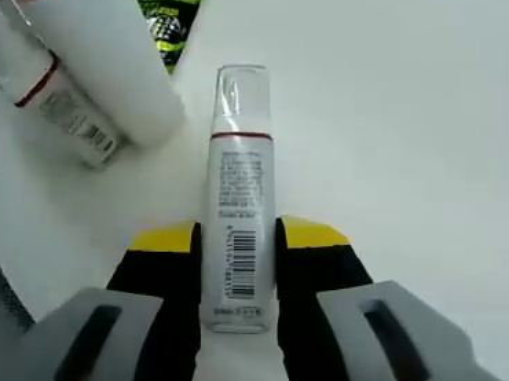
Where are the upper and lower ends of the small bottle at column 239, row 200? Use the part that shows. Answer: column 242, row 65 and column 235, row 331
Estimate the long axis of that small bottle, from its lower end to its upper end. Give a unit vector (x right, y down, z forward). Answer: [0.00, -0.97, 0.24]
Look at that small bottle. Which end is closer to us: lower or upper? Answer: The lower end
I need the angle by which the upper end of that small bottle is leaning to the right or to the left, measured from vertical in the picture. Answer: 1° to the right
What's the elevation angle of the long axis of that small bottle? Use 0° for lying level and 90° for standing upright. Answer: 0°
